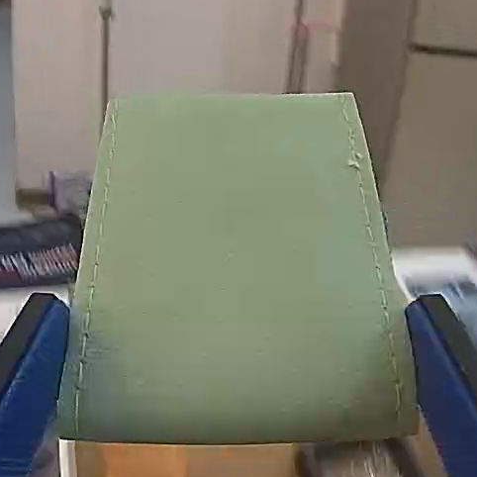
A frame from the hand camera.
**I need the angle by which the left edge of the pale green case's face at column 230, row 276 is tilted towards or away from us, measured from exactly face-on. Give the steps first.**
Normal (right, down, forward): (-0.03, -0.53, -0.85)
Result: 2° away from us

